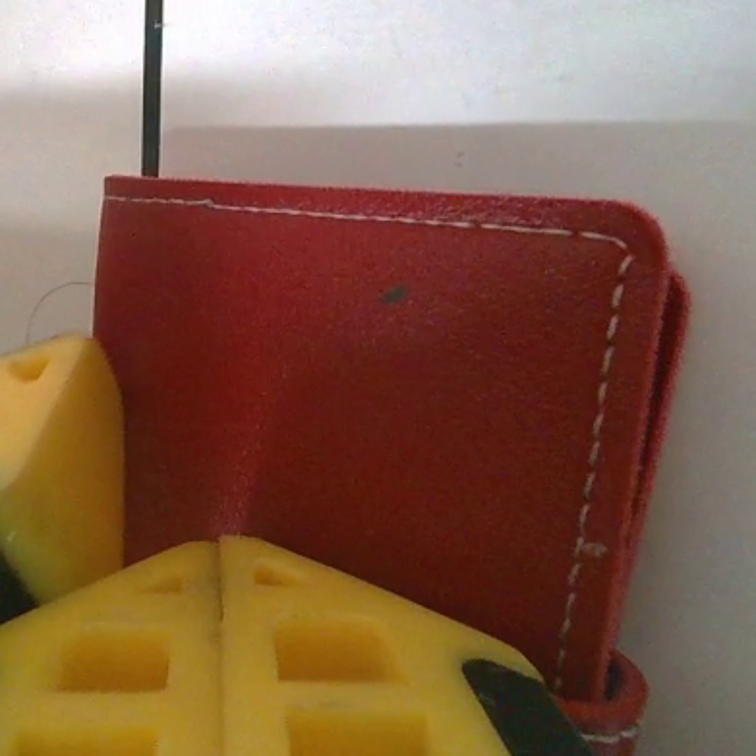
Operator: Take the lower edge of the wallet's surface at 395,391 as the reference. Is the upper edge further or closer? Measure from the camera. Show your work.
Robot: Normal (right, down, forward): [-0.47, 0.13, -0.87]
Result: Closer
